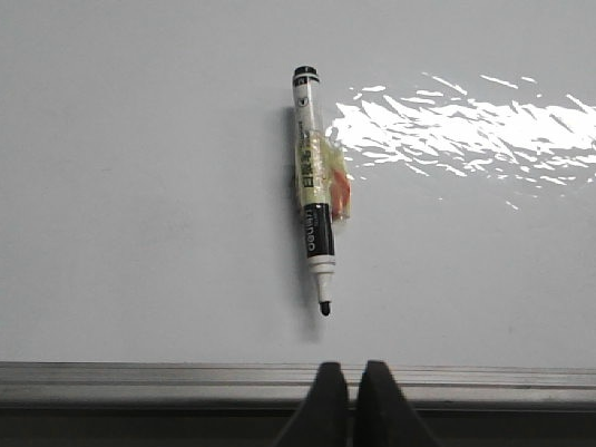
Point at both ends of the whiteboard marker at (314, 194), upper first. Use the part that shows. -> (302, 66) and (326, 315)
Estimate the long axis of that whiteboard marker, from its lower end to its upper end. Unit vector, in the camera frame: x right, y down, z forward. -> x=-0.08, y=-0.95, z=0.29
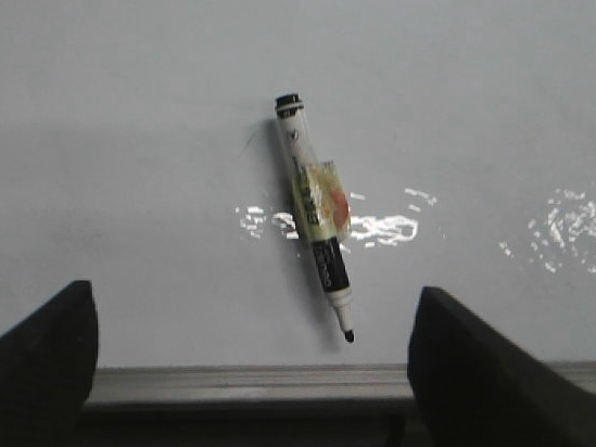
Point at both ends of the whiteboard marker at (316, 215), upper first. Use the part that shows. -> (284, 95) and (351, 342)
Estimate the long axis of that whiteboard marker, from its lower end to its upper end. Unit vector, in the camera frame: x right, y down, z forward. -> x=-0.25, y=-0.96, z=-0.12
